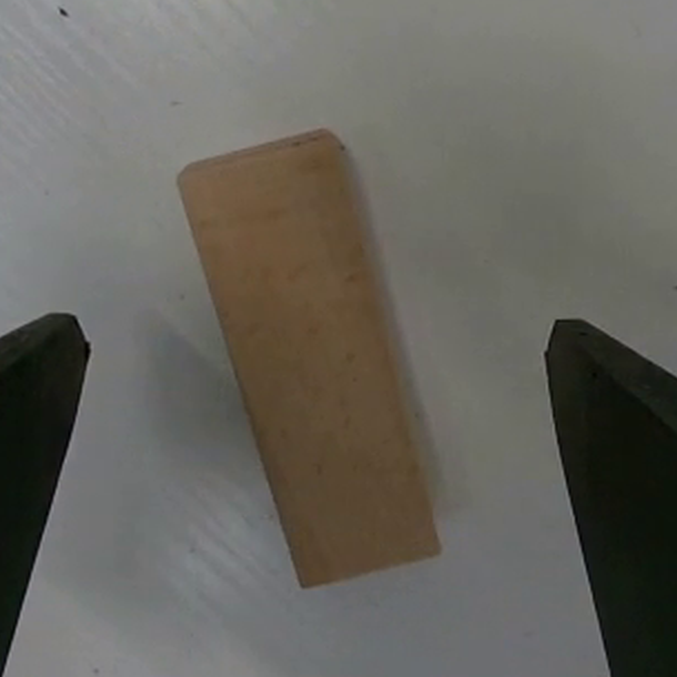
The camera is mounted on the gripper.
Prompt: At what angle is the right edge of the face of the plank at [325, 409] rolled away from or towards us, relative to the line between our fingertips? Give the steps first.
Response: Normal (right, down, forward): [0.03, 0.32, -0.95]
Line between the fingertips: [1.00, 0.00, -0.02]
Result: Away from us by 3°

